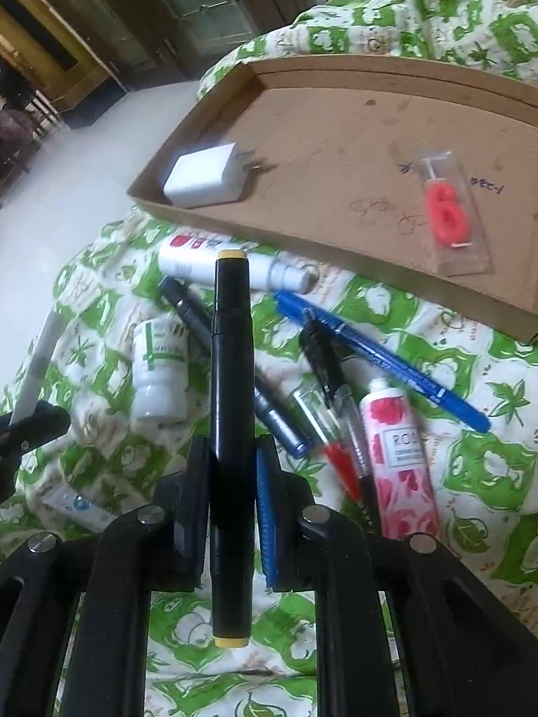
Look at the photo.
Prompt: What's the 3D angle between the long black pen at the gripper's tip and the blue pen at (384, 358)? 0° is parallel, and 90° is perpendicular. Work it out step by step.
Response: Ends: lower (233, 646); upper (230, 249)
Axis, upper to lower (right, down, forward): x=0.04, y=0.95, z=-0.31
Other ends: right (488, 430); left (274, 292)
Other axis, left to right: x=0.72, y=0.52, z=-0.47
Result: 48°.

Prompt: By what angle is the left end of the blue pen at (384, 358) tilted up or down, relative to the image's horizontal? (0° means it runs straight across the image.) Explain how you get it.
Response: Ends: left (274, 292); right (488, 430)
Result: Up by 33°.

